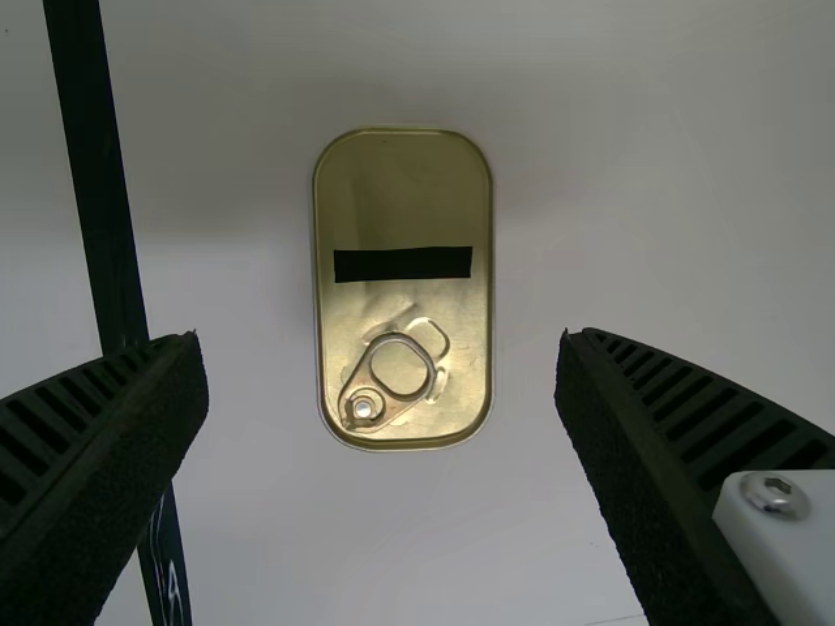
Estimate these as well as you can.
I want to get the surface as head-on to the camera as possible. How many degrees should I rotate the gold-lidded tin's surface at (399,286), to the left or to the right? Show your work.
Normal (right, down, forward): x=0.09, y=0.14, z=-0.99
Result: turn it left by 3 degrees
